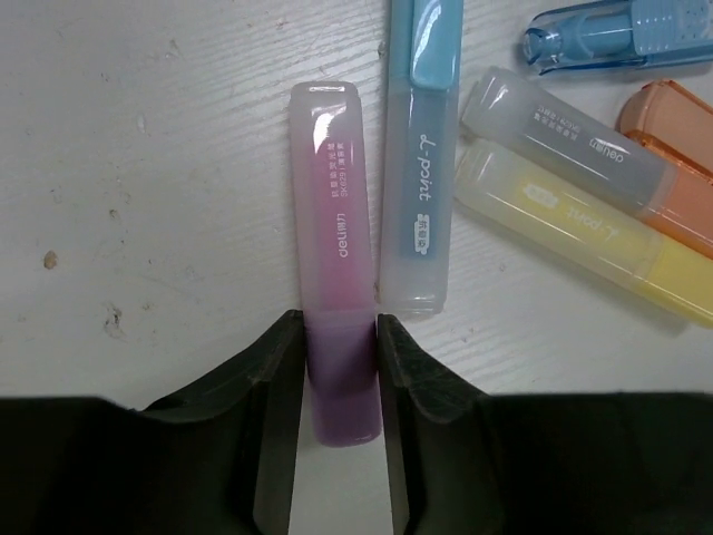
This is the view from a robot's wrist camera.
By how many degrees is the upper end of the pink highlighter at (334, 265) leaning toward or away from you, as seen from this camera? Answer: 1 deg toward.
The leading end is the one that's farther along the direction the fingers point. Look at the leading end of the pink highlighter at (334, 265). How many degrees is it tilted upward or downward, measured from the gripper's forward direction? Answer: 41 deg up.
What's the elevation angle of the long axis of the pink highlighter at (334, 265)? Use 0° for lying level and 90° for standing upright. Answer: 3 deg.
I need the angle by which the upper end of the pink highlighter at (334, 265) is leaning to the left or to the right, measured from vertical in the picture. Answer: 4 deg left.
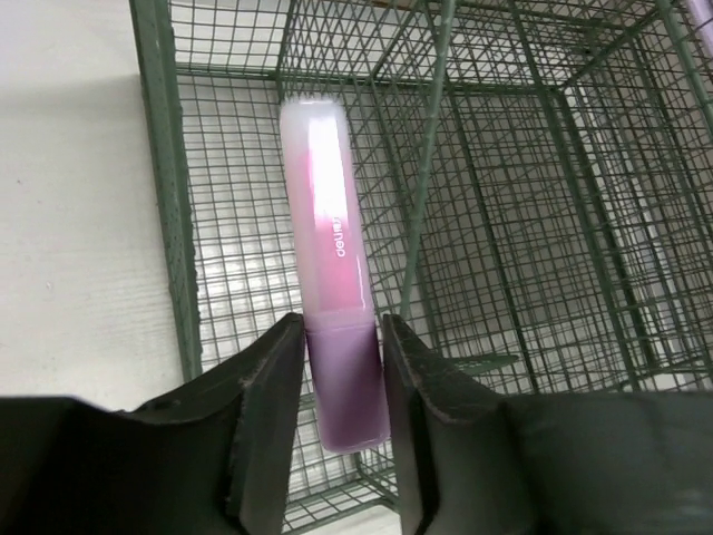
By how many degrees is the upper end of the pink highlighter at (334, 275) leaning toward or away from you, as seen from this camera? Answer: 5 deg away.
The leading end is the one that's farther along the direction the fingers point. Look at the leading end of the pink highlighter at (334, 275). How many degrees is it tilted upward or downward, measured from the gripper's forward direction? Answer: 35 deg up.
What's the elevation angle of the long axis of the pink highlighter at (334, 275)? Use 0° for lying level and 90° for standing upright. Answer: 7 deg.
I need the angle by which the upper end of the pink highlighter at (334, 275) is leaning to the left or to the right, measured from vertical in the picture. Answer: 8 deg left.
